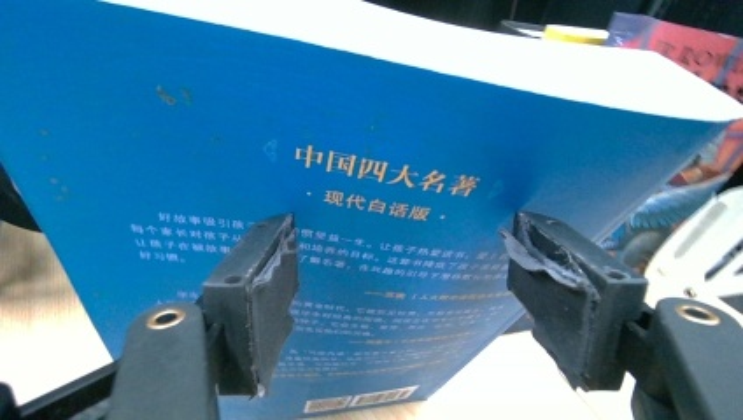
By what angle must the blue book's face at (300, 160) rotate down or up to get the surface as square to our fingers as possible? Turn it up by 24°.
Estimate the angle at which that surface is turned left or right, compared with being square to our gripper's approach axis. Right by 3°.
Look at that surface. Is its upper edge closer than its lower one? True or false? True.
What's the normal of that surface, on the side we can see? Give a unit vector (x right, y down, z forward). x=0.05, y=0.67, z=-0.74
